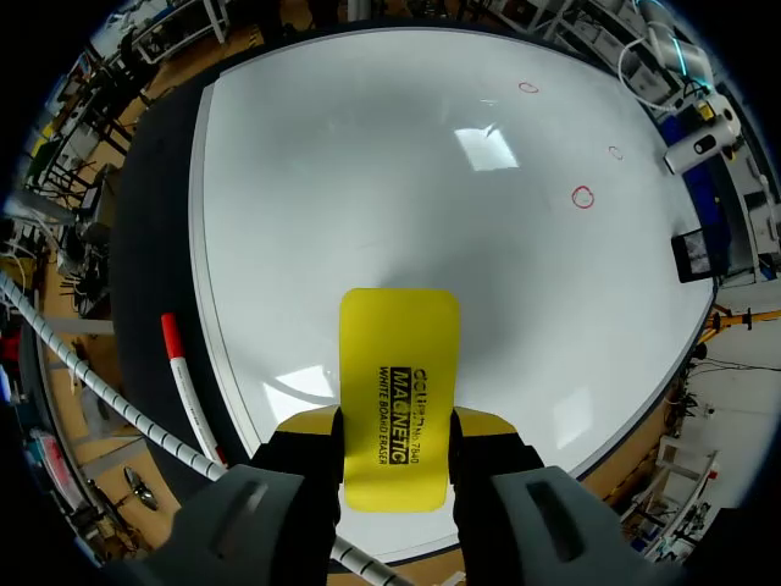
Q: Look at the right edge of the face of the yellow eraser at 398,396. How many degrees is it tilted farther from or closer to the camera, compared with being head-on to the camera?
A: 2° farther.
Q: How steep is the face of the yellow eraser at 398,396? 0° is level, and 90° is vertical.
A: 3°.
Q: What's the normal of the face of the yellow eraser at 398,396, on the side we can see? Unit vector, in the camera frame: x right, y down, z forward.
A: [0.01, -0.12, -0.99]
